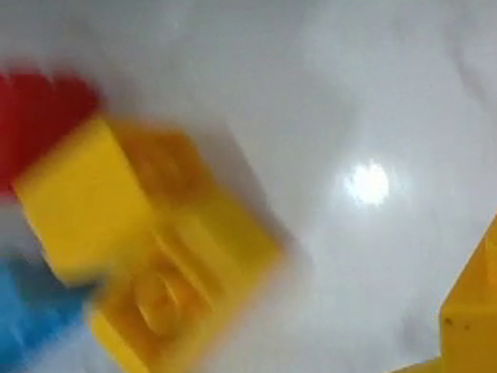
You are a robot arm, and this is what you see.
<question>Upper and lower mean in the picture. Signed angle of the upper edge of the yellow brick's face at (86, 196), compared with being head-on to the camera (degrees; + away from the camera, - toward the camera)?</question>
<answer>-1</answer>
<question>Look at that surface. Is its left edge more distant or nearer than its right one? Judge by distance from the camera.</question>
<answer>more distant</answer>
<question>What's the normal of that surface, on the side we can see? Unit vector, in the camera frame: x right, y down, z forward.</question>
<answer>x=-0.61, y=0.01, z=-0.79</answer>
